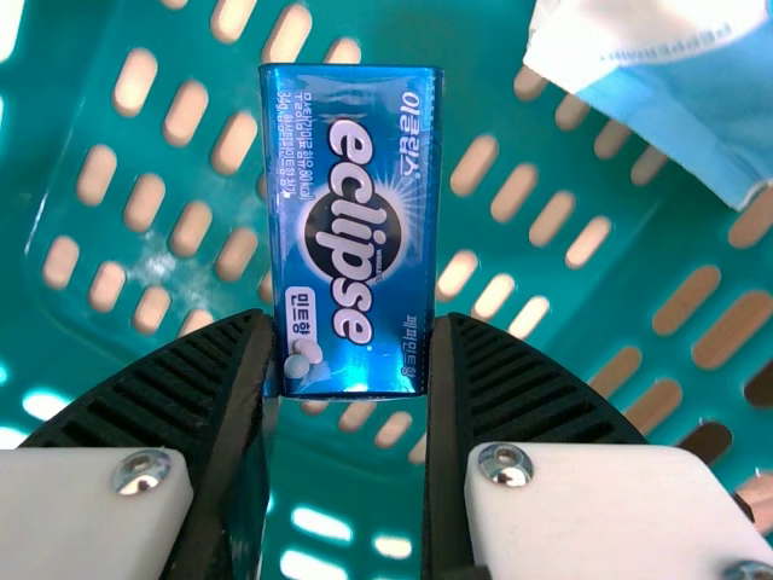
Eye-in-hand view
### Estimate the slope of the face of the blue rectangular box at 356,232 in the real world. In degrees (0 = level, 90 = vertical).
5 degrees.

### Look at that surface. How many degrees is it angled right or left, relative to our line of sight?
0 degrees.

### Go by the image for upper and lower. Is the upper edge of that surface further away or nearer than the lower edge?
Nearer.

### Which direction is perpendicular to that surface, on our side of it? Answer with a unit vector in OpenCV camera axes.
[0.06, 0.27, -0.96]

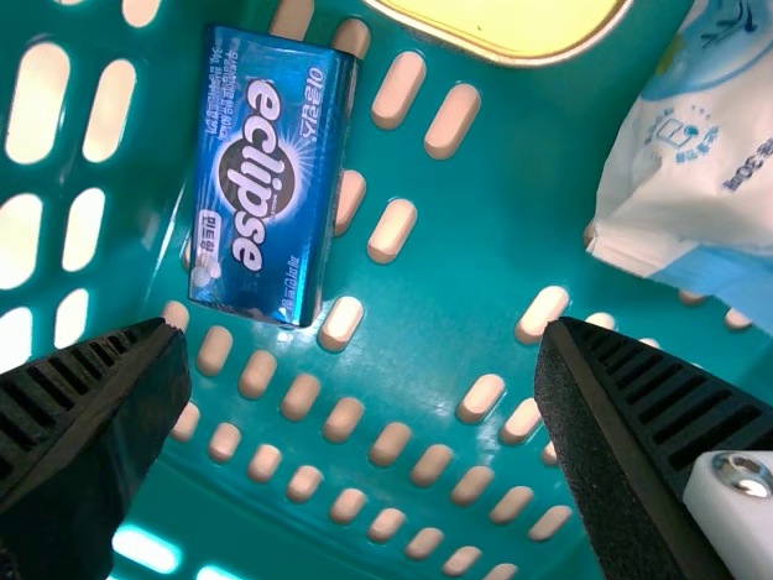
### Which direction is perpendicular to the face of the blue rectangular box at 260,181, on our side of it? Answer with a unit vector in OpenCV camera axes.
[-0.15, 0.31, -0.94]

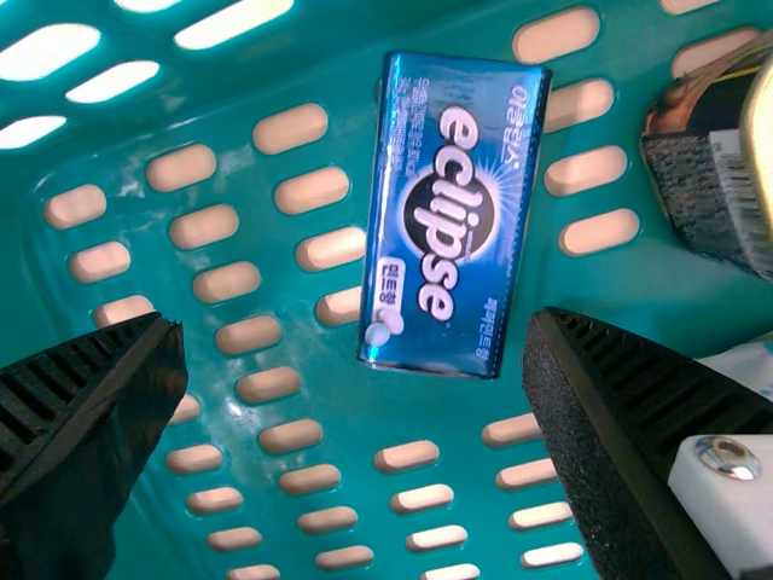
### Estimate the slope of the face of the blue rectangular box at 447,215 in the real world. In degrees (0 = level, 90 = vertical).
2 degrees.

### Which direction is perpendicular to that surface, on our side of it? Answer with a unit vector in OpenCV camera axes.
[-0.06, 0.24, -0.97]

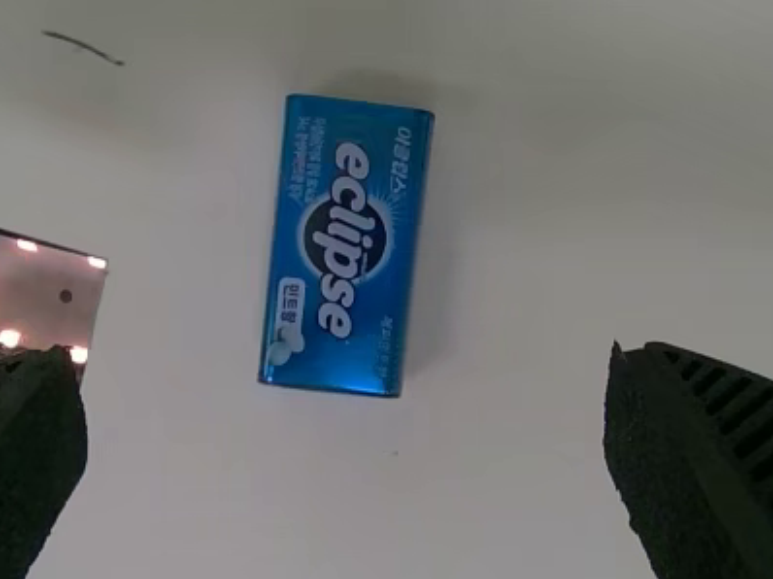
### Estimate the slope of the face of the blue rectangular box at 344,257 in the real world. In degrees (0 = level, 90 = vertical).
5 degrees.

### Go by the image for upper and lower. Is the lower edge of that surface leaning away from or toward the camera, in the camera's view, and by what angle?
Toward the camera by 2 degrees.

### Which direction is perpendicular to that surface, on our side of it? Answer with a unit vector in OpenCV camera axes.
[0.03, 0.01, -1.00]

